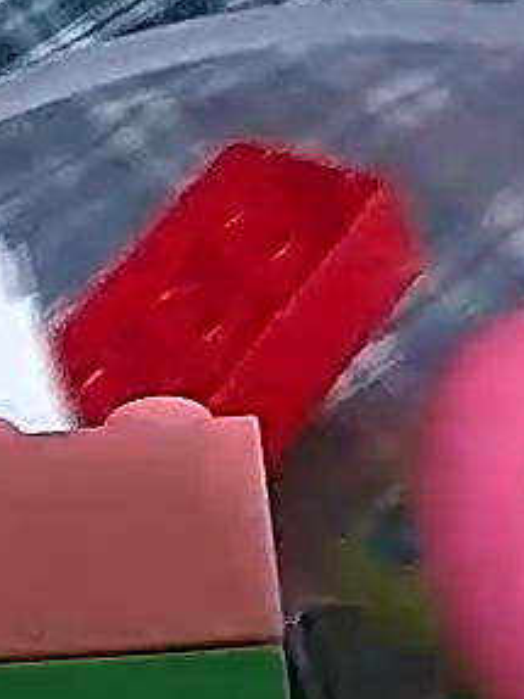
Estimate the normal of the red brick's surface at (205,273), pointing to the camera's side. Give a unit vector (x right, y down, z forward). x=-0.24, y=-0.62, z=-0.75
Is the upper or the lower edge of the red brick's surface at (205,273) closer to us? the lower edge
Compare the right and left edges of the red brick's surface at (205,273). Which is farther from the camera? the left edge
